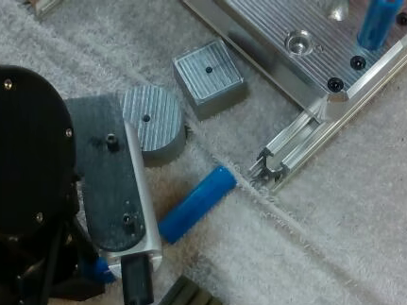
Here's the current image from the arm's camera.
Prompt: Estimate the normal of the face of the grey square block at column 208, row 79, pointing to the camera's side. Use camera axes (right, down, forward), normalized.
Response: (-0.05, -0.40, -0.92)

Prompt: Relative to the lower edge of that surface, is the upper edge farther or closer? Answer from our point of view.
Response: farther

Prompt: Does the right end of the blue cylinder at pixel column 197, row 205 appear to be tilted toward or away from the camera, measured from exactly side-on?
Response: away from the camera

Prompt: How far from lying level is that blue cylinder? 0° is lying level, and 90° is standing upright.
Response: 1°

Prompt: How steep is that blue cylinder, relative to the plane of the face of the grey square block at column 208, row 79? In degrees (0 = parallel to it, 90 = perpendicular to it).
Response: 0°

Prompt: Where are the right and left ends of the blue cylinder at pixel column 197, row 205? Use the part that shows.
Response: column 231, row 174 and column 162, row 236

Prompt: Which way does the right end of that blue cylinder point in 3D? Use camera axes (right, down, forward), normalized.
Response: (0.73, -0.64, 0.24)

